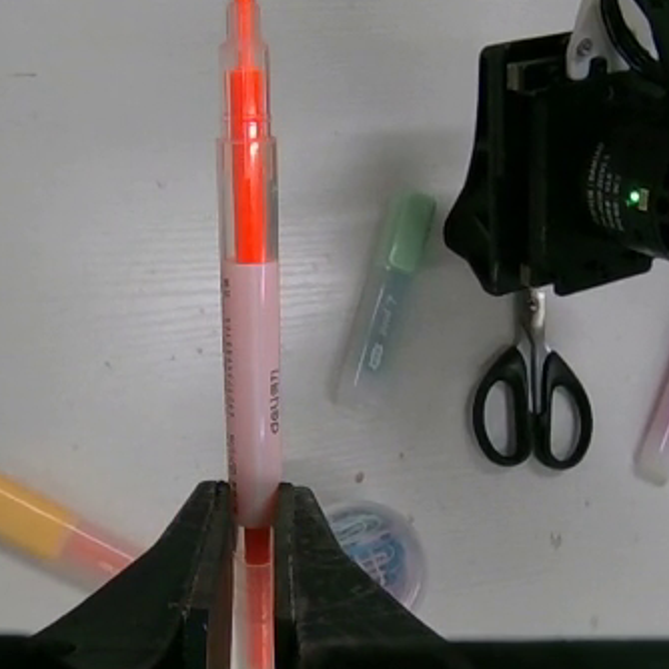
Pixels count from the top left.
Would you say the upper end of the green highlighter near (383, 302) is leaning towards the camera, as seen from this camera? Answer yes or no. no
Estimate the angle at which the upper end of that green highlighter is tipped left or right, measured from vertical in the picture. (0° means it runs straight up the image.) 16 deg right
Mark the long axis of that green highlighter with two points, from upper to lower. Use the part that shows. (415, 192) and (352, 408)
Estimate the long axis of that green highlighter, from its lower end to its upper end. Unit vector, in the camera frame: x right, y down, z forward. (0.28, -0.94, 0.22)
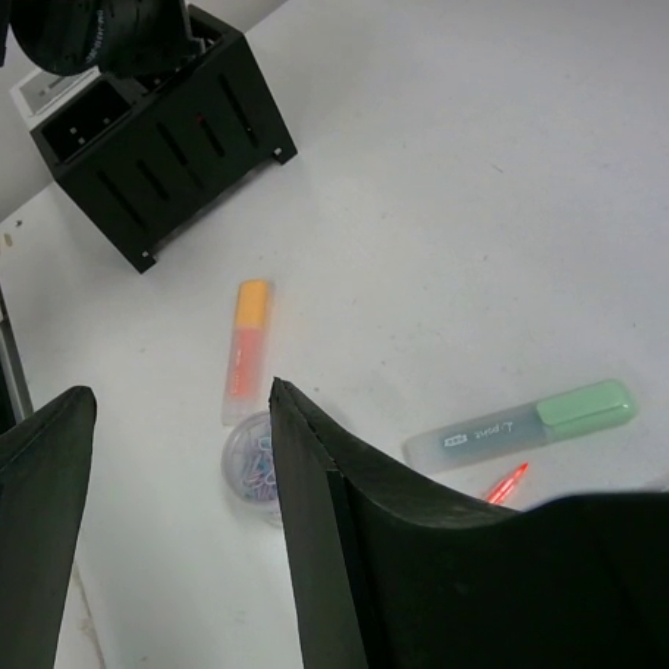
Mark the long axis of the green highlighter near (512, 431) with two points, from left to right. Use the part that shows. (407, 459) and (632, 398)
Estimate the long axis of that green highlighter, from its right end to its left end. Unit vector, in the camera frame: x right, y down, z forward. (-0.92, 0.34, 0.17)
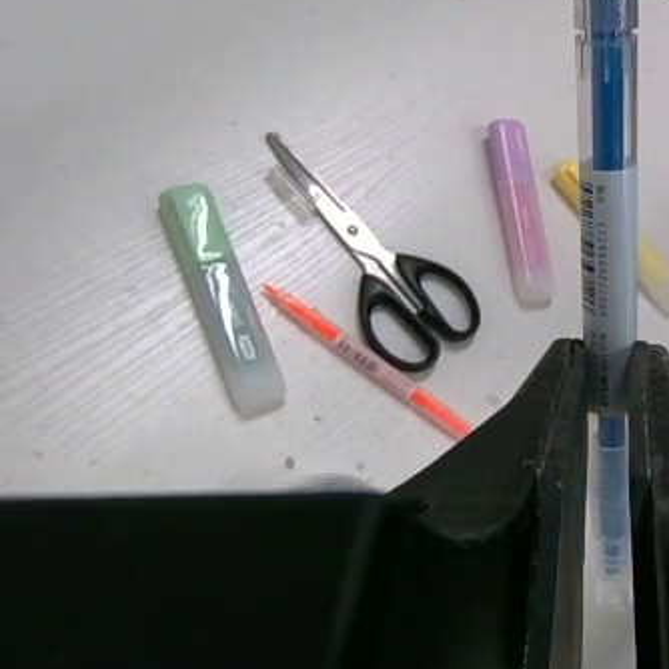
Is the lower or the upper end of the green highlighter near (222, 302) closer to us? the lower end
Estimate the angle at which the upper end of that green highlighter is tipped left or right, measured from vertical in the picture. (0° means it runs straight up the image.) 21 deg left
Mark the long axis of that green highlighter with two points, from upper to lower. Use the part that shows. (178, 187) and (264, 412)
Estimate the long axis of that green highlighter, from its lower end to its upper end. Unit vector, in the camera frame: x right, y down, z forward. (-0.35, -0.91, 0.21)
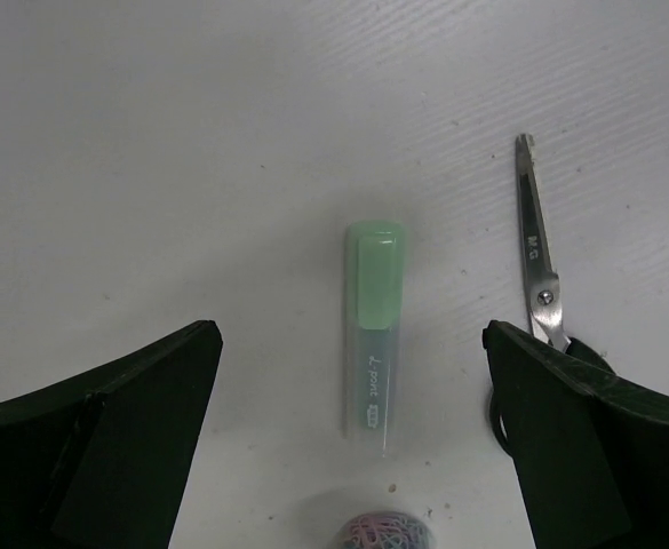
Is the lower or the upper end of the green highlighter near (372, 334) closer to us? the upper end
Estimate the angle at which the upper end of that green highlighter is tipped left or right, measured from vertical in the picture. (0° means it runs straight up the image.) 3 deg right
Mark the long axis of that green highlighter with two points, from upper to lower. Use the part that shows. (377, 221) and (366, 454)
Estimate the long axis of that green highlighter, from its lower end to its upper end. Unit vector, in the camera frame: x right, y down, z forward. (0.00, -0.91, -0.42)
